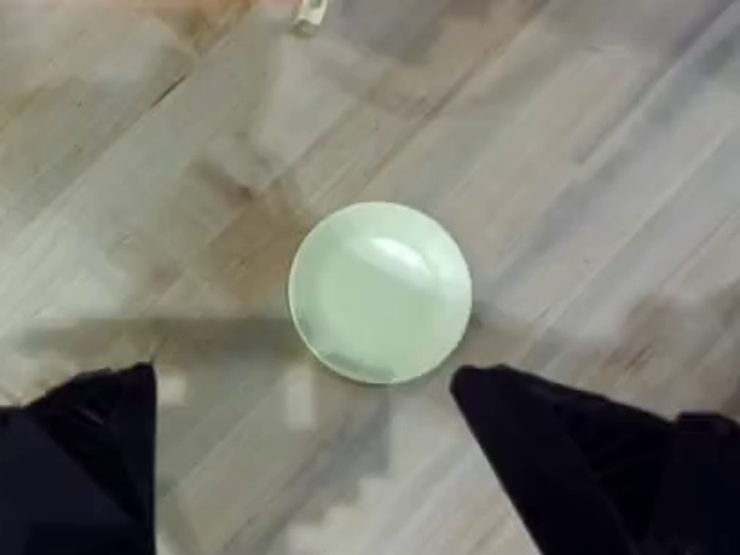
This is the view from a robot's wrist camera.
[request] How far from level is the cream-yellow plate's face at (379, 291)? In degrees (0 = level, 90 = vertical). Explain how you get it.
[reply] Normal (right, down, forward): x=0.28, y=-0.13, z=-0.95
Up: x=0.32, y=-0.17, z=-0.93
Result: 4°
